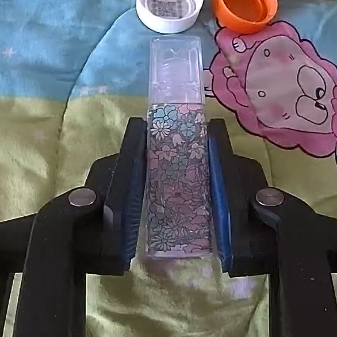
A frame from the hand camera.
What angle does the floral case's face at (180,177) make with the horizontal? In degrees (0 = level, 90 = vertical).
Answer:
12 deg
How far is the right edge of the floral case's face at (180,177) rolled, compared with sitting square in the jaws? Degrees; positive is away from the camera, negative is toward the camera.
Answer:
2
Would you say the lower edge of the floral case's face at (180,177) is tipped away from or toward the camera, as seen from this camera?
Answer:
Toward
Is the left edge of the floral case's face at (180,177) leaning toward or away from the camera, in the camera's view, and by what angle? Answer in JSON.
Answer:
{"direction": "toward", "degrees": 3}
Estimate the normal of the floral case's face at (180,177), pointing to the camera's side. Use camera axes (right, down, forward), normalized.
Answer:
[0.01, -0.19, -0.98]
